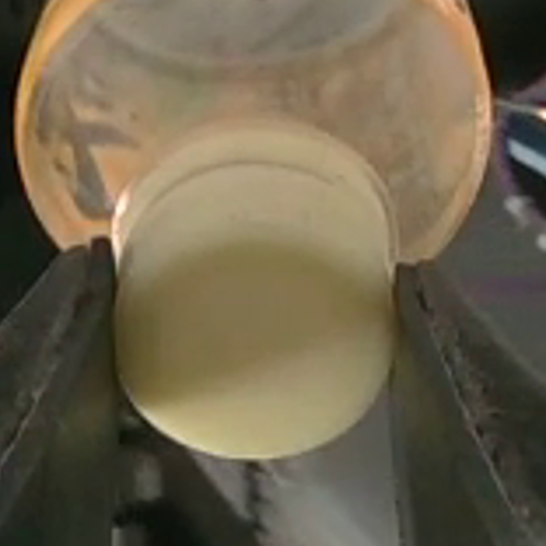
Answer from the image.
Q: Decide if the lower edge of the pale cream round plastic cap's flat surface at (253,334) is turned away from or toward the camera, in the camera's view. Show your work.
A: Normal (right, down, forward): [0.03, 0.40, -0.92]
Result: away
